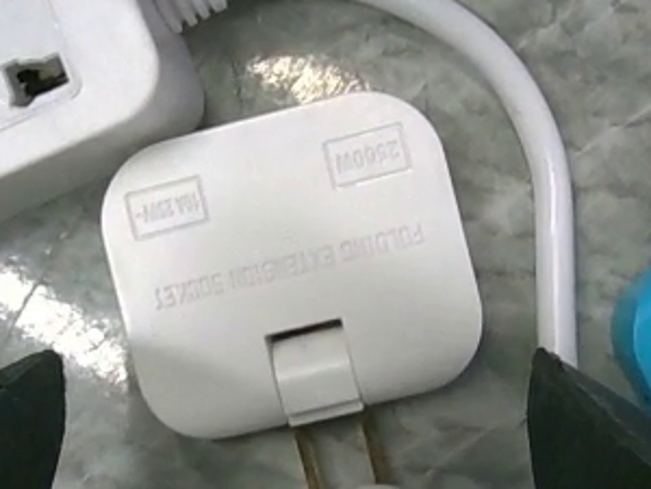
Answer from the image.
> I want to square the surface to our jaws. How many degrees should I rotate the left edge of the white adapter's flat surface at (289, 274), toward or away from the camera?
0°
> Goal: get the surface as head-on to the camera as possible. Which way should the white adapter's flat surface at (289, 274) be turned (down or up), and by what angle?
Turn it 2° up
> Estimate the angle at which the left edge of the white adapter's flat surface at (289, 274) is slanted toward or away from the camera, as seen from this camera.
3° away from the camera
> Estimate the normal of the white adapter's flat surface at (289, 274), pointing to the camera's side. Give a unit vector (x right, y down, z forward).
[-0.01, 0.00, -1.00]
